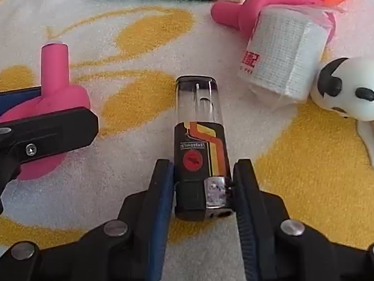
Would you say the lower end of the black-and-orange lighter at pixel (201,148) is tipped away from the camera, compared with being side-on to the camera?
no
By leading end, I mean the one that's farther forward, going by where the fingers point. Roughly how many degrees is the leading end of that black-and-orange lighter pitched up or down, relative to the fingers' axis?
26 degrees up
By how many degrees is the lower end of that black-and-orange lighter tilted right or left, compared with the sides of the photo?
1 degree right
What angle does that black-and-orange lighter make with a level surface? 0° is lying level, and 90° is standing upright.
10 degrees
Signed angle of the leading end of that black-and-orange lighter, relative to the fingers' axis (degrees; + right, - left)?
-1
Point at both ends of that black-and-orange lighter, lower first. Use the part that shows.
(202,220) and (200,75)
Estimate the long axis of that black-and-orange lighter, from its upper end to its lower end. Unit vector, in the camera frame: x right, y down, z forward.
x=-0.02, y=0.77, z=-0.64
